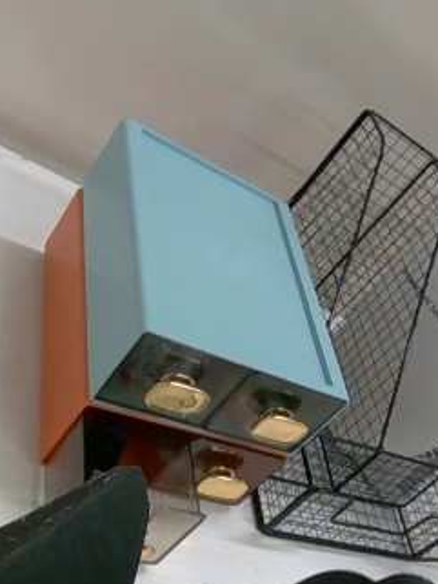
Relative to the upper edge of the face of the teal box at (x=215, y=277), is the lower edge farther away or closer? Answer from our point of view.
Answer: Closer.
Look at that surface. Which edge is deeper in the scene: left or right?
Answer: The right edge.
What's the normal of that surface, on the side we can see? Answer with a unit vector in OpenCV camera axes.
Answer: [0.55, -0.66, -0.51]
